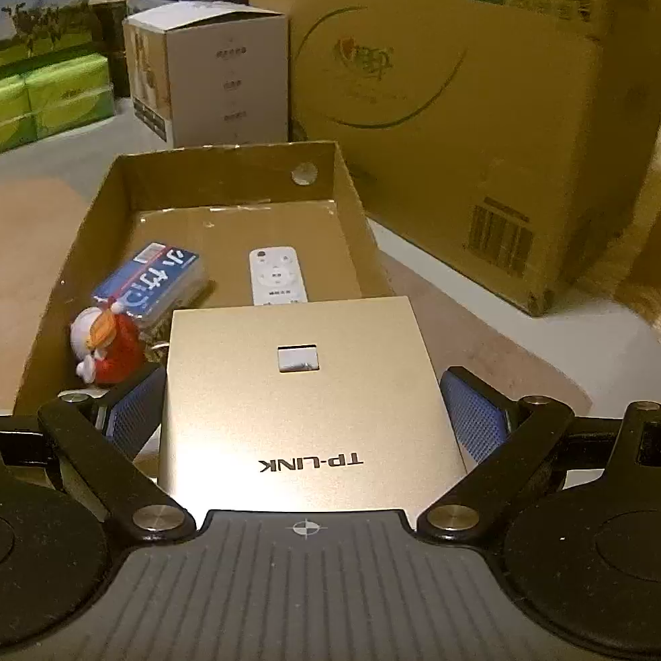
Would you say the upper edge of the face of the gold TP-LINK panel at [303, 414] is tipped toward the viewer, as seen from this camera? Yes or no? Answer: No.
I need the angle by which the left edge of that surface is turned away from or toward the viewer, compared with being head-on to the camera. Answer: 0 degrees.
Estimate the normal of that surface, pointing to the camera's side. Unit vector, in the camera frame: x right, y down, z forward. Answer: (0.04, -0.64, -0.77)
